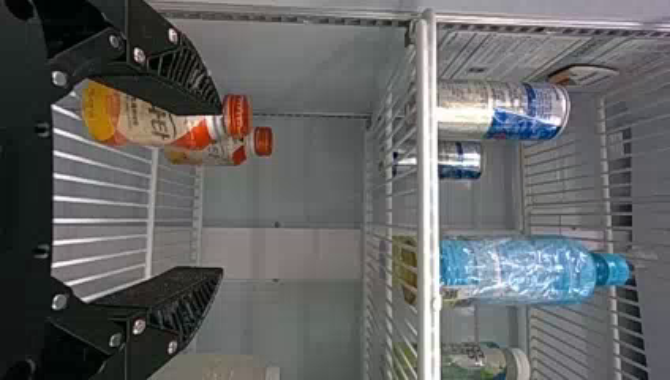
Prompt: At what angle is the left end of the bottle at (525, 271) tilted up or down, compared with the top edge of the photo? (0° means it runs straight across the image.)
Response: 2° down

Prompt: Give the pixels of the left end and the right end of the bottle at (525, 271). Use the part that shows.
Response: (440, 274) and (629, 268)

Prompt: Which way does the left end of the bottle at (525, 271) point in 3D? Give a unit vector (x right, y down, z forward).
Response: [-1.00, 0.01, -0.05]

